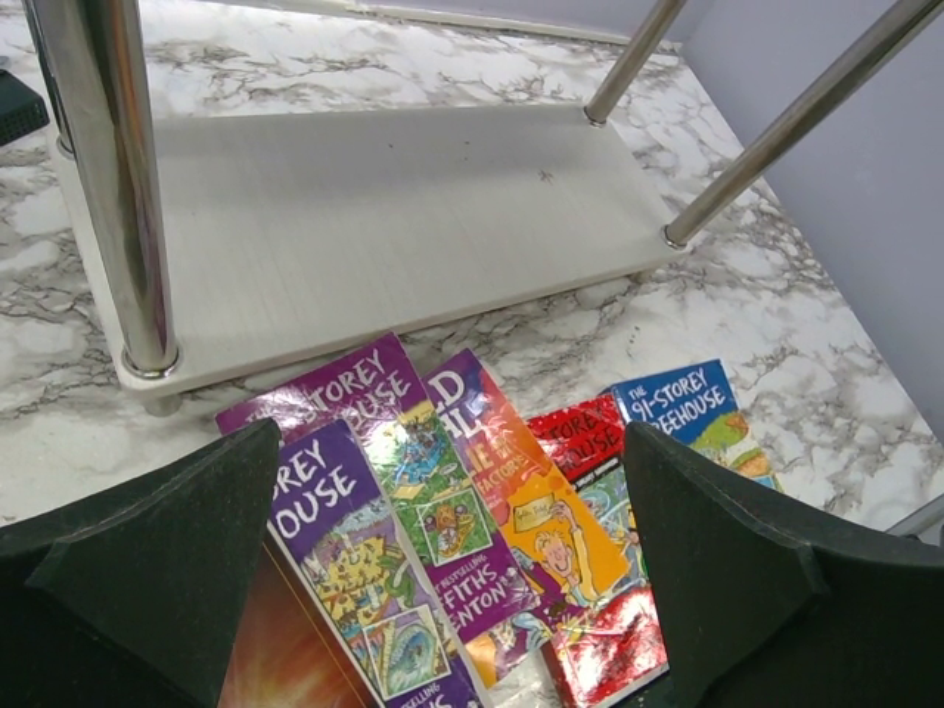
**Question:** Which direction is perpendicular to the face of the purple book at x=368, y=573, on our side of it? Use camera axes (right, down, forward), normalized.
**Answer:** (0.00, -0.27, -0.96)

